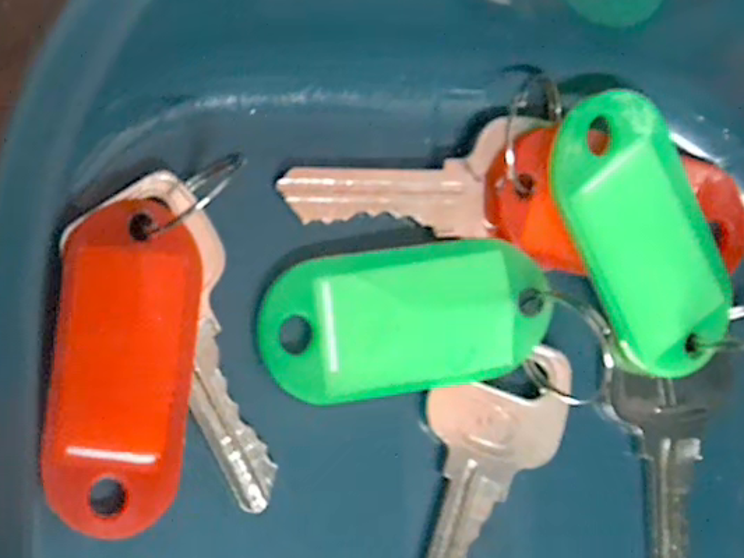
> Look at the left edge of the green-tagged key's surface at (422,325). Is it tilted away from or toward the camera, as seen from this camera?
toward
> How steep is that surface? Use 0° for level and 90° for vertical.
5 deg
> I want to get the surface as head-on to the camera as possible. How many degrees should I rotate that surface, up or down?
turn it 3 deg up
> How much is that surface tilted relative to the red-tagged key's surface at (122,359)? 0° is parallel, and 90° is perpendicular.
5 deg
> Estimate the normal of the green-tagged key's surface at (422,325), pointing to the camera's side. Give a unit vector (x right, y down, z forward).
x=0.46, y=0.00, z=-0.89
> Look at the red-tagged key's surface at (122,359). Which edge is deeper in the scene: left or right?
right
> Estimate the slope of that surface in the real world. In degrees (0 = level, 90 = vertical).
9 deg
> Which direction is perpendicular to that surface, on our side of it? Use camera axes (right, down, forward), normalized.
x=0.39, y=0.00, z=-0.92
